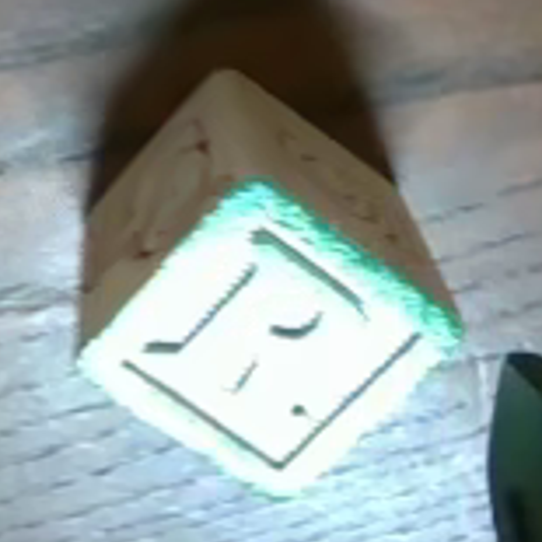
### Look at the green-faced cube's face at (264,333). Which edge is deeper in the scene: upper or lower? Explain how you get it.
Normal (right, down, forward): (0.09, 0.48, -0.87)
Result: Lower

